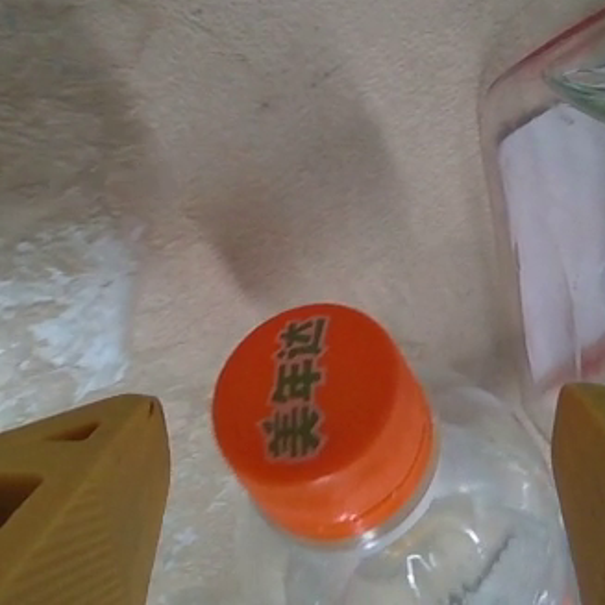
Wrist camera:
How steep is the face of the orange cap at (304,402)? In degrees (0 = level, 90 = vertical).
83°
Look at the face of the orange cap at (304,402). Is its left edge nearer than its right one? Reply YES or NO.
NO
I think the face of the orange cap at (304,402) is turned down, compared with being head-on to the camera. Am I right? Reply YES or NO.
NO
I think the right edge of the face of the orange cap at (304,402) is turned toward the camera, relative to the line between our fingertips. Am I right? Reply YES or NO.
YES
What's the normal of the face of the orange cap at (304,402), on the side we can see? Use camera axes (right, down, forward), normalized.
(-0.28, -0.47, -0.83)
